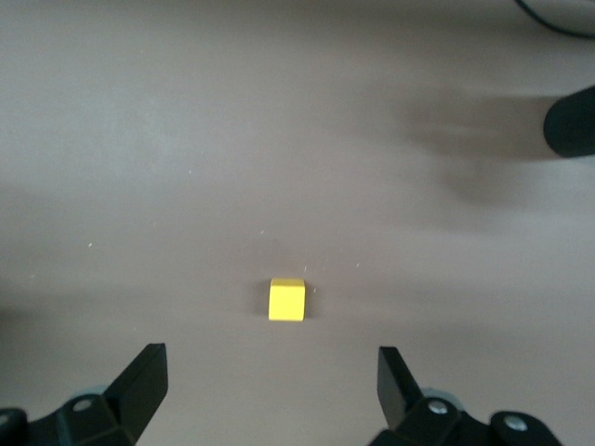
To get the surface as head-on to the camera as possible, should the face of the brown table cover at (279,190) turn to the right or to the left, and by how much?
turn it 3° to the right
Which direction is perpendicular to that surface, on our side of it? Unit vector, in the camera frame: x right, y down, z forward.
x=0.00, y=0.07, z=-1.00
